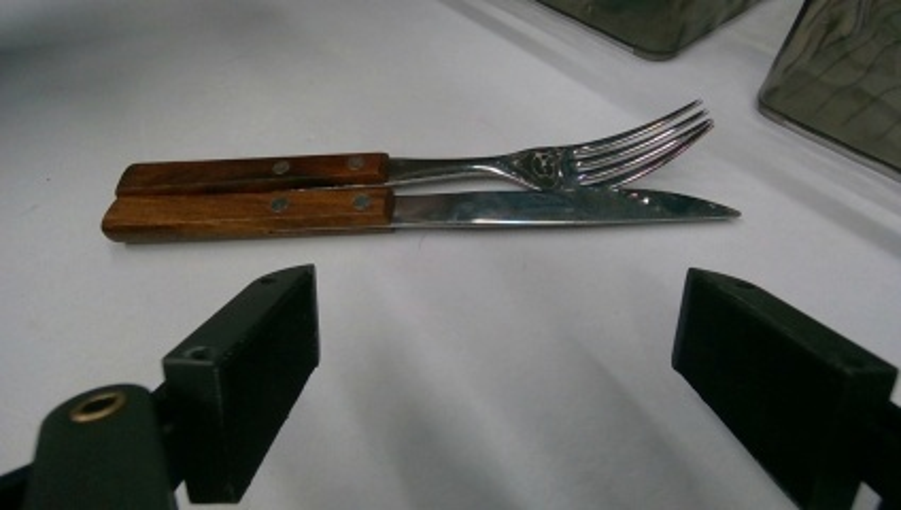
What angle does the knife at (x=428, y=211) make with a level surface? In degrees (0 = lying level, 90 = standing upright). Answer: 4 degrees
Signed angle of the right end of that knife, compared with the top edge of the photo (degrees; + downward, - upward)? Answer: -1
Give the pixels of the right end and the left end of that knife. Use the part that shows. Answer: (x=738, y=206) and (x=101, y=217)
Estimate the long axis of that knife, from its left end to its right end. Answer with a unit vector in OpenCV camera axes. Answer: (1.00, -0.01, -0.03)
